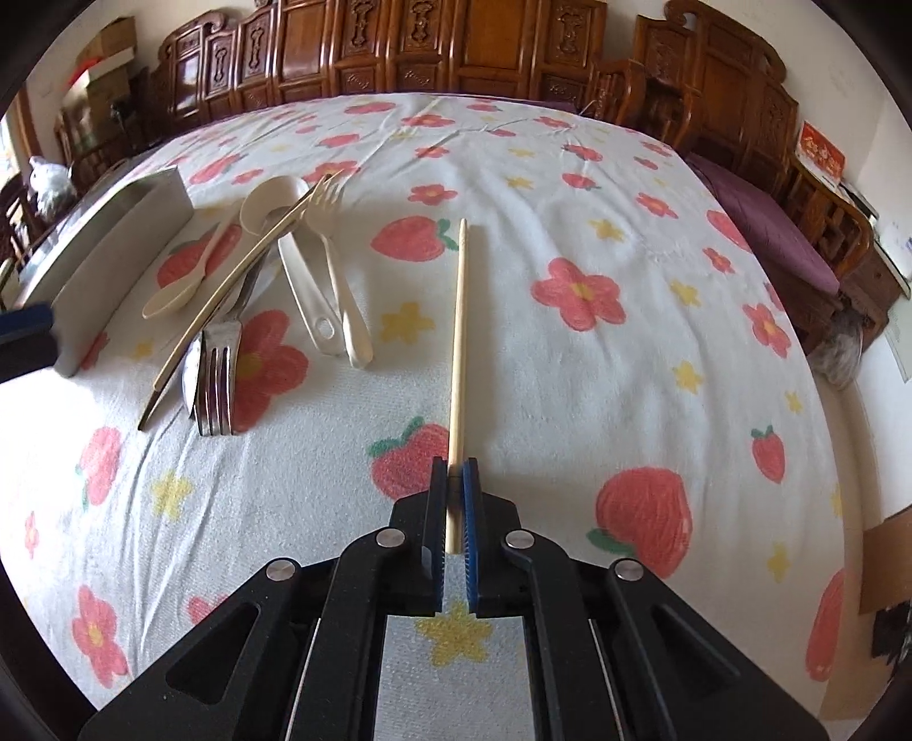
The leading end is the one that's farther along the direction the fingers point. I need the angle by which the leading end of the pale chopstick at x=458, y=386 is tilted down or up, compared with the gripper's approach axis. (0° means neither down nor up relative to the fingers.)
Up by 42 degrees

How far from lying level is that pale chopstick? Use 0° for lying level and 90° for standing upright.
2 degrees

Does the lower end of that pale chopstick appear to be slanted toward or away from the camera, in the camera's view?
Toward

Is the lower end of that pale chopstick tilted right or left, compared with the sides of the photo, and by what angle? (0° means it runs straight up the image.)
Left by 2 degrees

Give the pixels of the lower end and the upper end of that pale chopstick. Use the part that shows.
x=452, y=553 and x=462, y=219

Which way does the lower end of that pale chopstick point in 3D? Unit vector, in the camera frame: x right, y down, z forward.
(-0.03, 0.81, -0.58)

